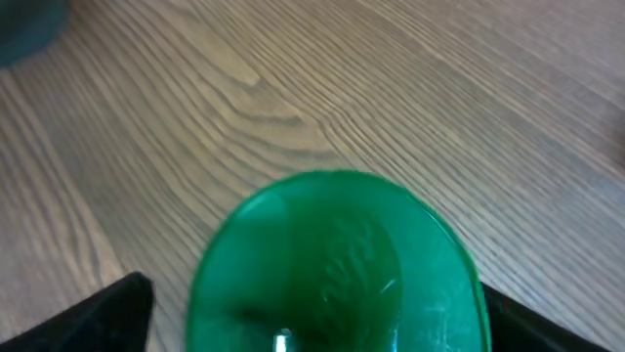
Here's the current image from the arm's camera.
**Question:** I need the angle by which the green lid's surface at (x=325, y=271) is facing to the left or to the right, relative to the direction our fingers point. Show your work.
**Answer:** Normal (right, down, forward): [-0.08, -0.33, -0.94]
Fingers: [0.00, -0.42, 0.91]
Result: to the left by 7 degrees

